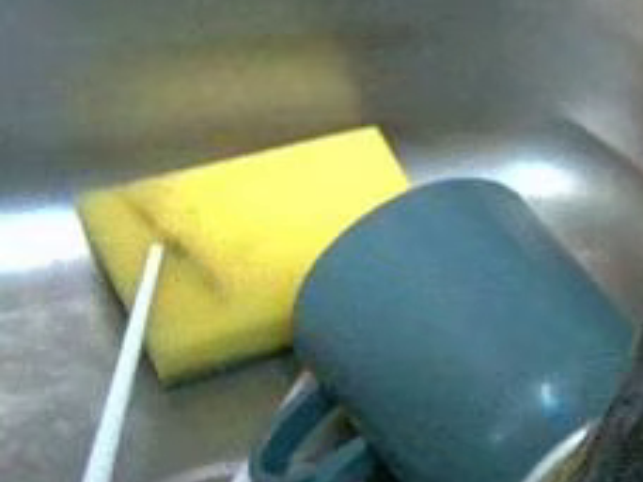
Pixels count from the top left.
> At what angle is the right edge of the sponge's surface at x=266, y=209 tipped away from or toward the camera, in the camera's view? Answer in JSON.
{"direction": "toward", "degrees": 5}
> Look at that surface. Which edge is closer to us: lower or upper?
the lower edge
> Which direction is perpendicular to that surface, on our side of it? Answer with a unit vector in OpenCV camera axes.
[-0.04, -0.63, -0.77]
